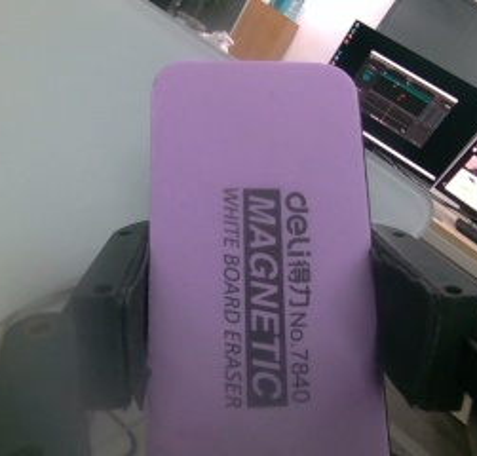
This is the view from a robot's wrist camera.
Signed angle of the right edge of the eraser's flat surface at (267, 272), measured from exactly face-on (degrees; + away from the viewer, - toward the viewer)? 7
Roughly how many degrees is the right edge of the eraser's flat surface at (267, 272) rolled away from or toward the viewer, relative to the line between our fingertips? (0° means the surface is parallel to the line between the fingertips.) 0 deg.
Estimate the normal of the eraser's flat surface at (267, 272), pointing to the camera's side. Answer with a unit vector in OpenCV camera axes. [0.06, -0.09, -0.99]
